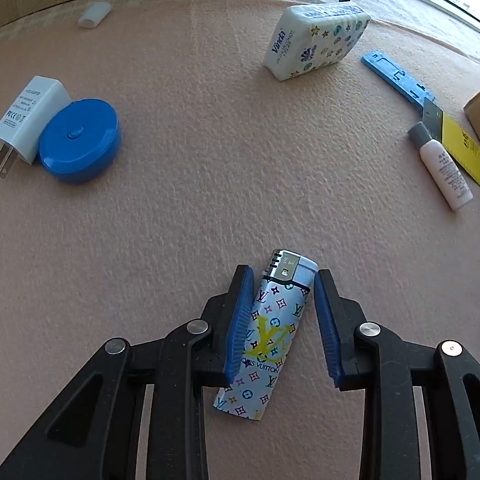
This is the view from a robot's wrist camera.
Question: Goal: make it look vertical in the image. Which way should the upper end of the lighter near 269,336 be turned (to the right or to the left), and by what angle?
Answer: turn it 17 deg left

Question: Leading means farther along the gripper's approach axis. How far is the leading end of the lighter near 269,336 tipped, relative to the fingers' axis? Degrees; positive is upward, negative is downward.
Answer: 56

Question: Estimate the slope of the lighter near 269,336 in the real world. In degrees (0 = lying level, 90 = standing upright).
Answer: 8 deg

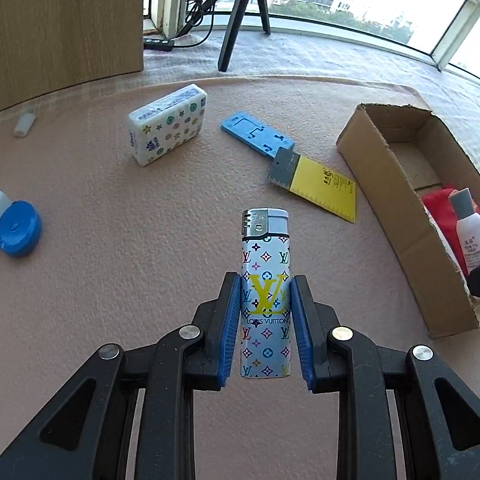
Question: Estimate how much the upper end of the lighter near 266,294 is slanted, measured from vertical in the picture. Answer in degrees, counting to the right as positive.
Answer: 2

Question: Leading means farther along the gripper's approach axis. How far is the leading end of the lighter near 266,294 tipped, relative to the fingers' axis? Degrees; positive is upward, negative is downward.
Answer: 53

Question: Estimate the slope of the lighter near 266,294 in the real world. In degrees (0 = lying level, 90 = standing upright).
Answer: 9 deg

